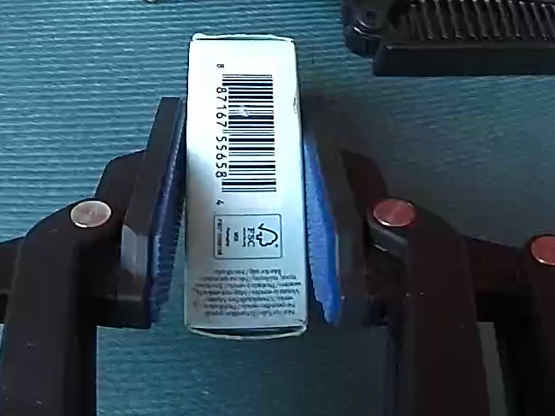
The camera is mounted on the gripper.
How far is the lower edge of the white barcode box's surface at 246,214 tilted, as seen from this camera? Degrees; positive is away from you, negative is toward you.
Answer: -6
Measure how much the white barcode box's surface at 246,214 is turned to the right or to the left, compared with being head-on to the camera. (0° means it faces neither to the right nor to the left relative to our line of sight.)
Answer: Right by 3 degrees.
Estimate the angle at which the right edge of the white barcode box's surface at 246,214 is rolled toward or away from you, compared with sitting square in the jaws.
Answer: Away by 1 degree.
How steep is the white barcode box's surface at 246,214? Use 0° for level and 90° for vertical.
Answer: 11 degrees.
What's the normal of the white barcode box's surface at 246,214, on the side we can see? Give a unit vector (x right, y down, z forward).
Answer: [0.10, -0.12, -0.99]
